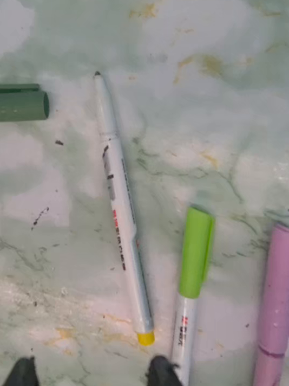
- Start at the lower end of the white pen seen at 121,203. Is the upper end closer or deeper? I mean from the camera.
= closer
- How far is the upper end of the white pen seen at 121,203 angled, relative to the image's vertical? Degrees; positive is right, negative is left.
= -10
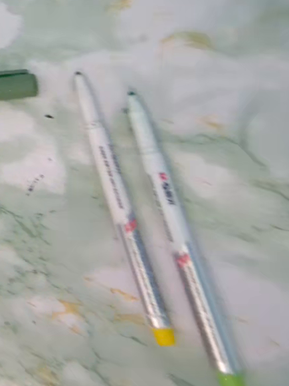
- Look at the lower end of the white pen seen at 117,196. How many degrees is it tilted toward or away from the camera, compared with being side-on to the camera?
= 3° away
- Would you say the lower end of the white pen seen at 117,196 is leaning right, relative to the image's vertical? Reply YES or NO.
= YES
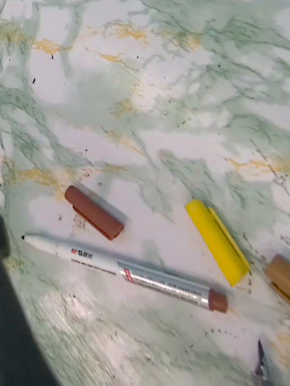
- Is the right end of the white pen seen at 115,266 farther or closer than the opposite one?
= closer
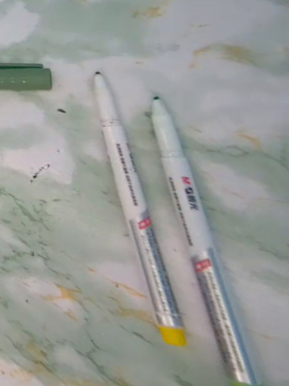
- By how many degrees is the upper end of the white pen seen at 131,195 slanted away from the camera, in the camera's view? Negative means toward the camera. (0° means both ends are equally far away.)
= 1
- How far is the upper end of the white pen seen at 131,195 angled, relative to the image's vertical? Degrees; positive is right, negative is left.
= -17
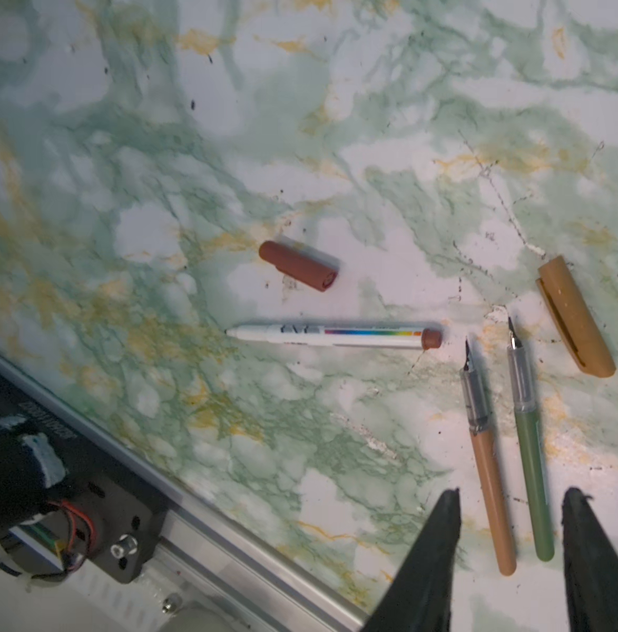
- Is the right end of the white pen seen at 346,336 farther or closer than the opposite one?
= closer
